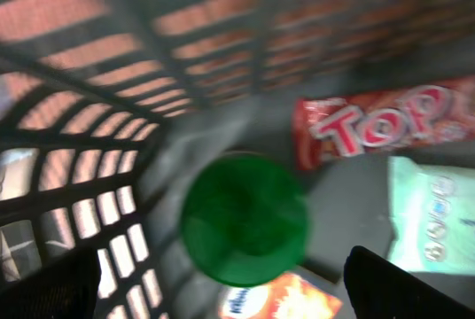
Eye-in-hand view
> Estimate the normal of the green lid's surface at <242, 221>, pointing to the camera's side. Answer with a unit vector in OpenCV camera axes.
(0.01, 0.04, -1.00)
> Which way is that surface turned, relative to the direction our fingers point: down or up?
Up
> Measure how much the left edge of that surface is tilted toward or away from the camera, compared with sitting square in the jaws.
Away by 3°
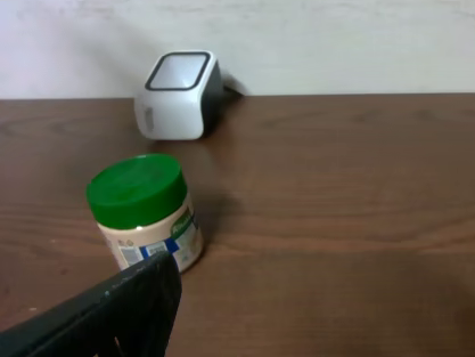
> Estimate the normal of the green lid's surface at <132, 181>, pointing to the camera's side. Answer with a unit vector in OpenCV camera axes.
(-0.21, -0.81, -0.54)
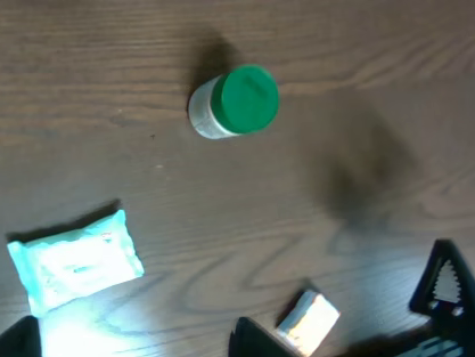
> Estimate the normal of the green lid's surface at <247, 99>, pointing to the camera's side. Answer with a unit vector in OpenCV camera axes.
(0.51, 0.03, -0.86)
